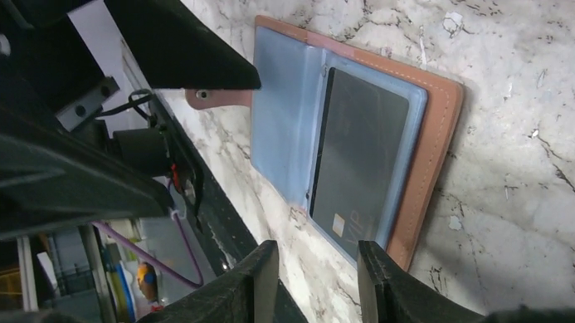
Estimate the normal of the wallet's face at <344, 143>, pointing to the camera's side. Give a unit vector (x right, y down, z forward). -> (-0.86, 0.15, -0.49)
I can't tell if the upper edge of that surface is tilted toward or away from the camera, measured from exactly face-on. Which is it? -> toward
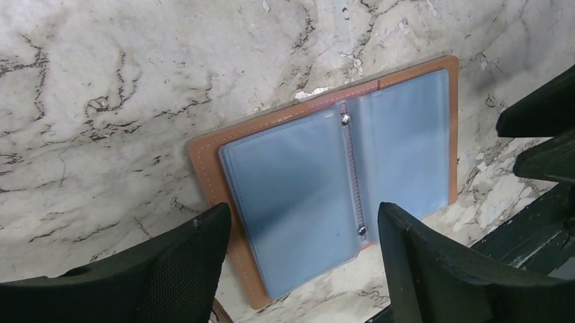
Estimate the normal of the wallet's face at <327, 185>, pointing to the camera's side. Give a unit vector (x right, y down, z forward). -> (0.39, 0.32, -0.86)
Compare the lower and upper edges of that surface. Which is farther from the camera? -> lower
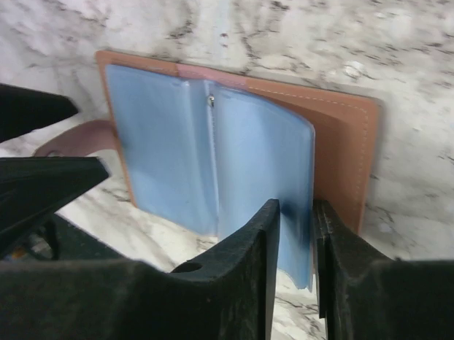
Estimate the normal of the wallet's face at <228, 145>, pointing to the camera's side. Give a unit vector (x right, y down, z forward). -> (-0.56, 0.42, -0.71)
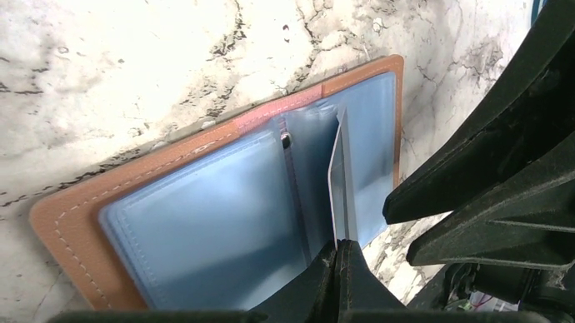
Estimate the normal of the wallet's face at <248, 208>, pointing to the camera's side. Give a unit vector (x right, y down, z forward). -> (0.71, 0.19, -0.67)
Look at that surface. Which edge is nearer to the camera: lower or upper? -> upper
